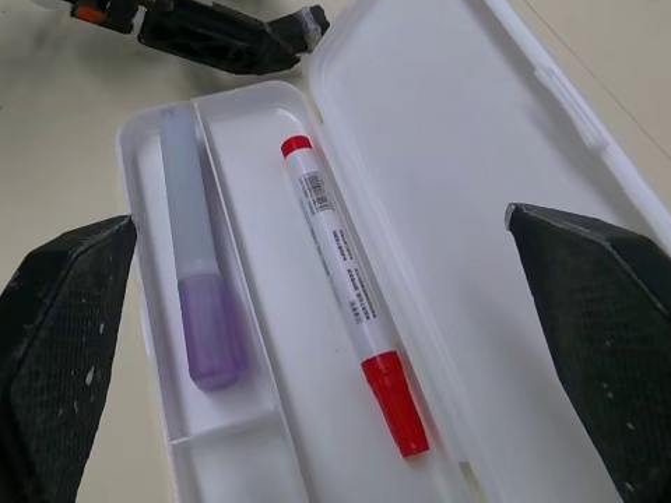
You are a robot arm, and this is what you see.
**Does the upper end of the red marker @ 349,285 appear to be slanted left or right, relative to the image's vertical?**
left

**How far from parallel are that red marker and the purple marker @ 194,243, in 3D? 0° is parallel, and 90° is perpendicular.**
4°

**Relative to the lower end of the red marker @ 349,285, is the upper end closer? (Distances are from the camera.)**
no

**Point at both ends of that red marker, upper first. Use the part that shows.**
292,137 and 415,454

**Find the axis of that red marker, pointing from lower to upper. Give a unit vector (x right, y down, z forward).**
x=-0.33, y=-0.86, z=0.40

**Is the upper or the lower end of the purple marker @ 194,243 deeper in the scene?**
the upper end

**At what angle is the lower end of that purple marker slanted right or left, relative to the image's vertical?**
right by 10°

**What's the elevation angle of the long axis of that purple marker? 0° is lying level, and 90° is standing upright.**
6°

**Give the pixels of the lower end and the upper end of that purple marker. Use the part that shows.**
220,387 and 169,106

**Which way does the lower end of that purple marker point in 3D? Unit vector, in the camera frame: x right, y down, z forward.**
x=0.30, y=0.84, z=-0.46

